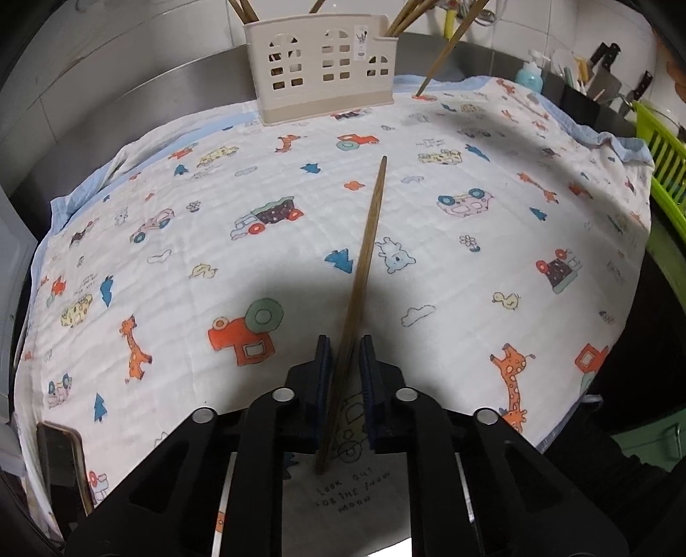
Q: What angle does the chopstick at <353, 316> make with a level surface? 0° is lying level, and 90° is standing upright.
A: 0°
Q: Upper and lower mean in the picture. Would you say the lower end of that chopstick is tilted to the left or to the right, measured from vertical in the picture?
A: to the left
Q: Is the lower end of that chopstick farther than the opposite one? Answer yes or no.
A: no
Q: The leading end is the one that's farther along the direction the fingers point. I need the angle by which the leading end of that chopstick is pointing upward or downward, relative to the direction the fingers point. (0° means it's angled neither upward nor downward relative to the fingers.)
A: upward by 41°
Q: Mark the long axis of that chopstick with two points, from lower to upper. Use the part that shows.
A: <318, 474> and <384, 155>
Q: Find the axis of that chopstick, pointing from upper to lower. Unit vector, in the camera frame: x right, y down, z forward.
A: [-0.20, 0.81, -0.54]
